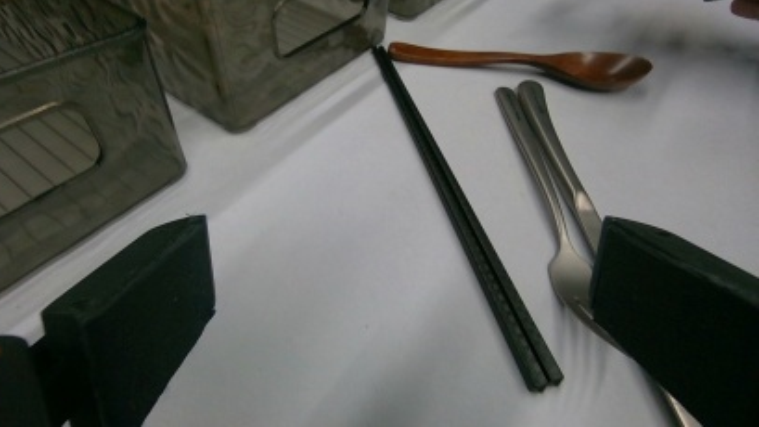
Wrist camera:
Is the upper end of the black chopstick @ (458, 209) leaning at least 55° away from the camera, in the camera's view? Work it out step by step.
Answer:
Ends: upper (376, 47); lower (548, 387)
Axis, lower to upper (right, down, forward): x=-0.27, y=-0.78, z=0.57
Result: No.
